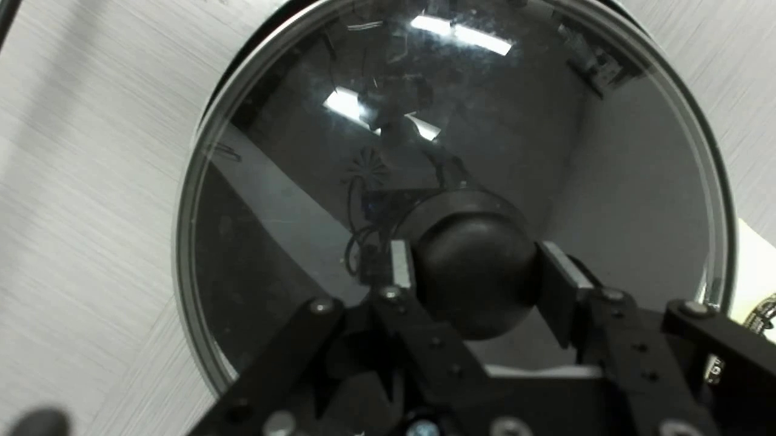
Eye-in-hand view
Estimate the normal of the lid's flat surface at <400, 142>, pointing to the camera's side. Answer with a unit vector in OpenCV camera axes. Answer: [0.01, 0.13, -0.99]
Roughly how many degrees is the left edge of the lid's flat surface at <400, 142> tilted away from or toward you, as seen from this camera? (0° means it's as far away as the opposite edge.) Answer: 2 degrees toward me
